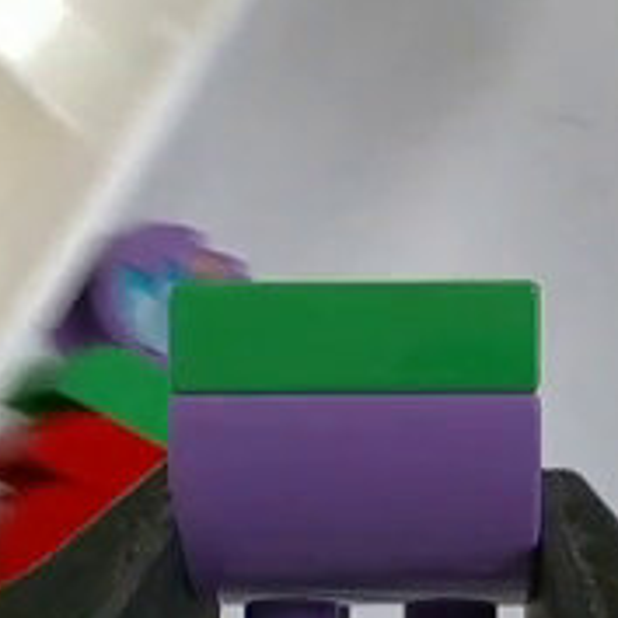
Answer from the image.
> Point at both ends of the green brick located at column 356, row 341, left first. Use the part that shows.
column 172, row 346 and column 539, row 335
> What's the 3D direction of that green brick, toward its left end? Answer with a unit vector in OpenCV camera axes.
[-0.99, 0.03, 0.11]
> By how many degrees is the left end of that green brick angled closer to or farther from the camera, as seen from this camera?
4 degrees farther from the camera
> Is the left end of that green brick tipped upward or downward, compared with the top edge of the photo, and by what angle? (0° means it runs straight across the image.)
2 degrees downward
